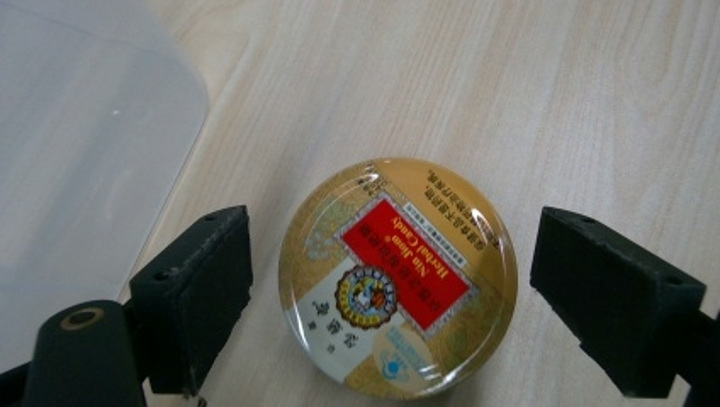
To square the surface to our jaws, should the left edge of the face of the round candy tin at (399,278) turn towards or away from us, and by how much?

turn it towards us by 3°

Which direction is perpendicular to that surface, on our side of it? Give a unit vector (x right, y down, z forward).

x=-0.05, y=-0.22, z=-0.97

